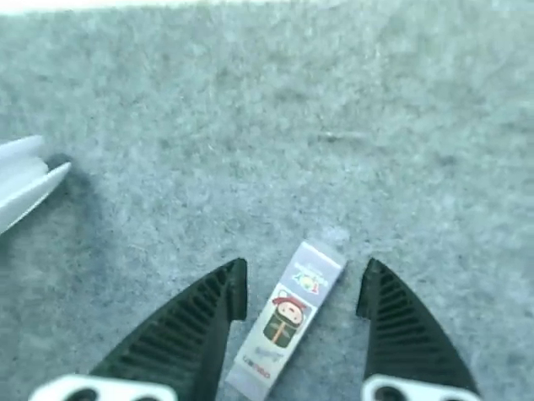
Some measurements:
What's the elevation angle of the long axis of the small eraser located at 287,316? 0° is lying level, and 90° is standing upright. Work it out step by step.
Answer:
Ends: upper 327,245; lower 242,394
Axis, lower to upper (right, down, forward): [0.45, -0.87, -0.22]
Up: [-0.31, 0.05, -0.95]
Result: 2 degrees
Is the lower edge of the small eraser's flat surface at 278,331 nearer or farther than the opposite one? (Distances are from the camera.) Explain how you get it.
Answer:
Normal (right, down, forward): [-0.30, 0.10, -0.95]
Result: farther
